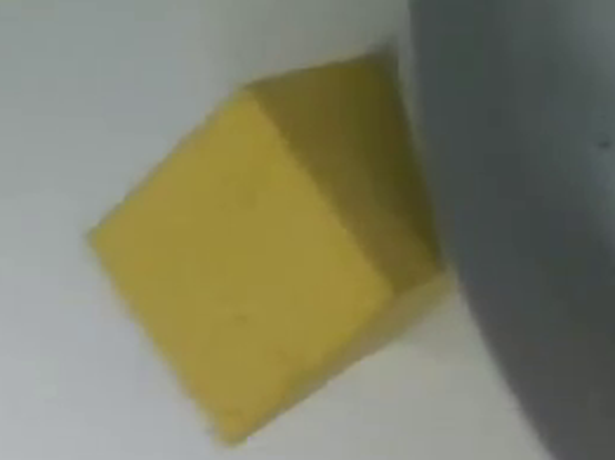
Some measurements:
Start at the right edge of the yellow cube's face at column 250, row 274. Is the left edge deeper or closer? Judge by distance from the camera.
Deeper

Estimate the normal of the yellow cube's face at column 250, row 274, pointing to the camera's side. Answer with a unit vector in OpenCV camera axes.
x=-0.48, y=0.17, z=-0.86

